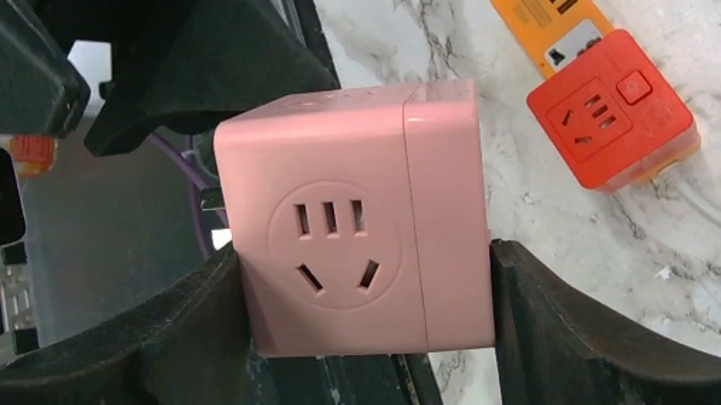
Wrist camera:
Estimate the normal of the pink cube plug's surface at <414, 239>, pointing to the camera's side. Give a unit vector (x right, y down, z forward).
x=-0.20, y=0.29, z=-0.94

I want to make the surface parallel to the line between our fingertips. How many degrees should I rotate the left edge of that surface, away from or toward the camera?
turn it 6° toward the camera

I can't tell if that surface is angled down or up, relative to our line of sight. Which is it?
down

